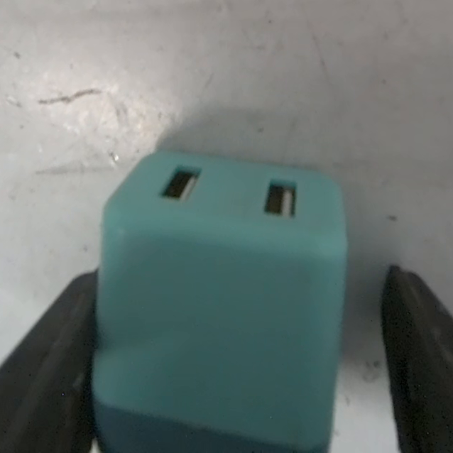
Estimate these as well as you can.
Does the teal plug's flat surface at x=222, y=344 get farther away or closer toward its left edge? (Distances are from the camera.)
Farther away
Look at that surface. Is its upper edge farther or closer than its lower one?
Closer
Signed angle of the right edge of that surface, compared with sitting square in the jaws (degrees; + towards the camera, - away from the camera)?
7
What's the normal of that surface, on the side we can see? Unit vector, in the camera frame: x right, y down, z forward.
x=-0.16, y=0.42, z=-0.89
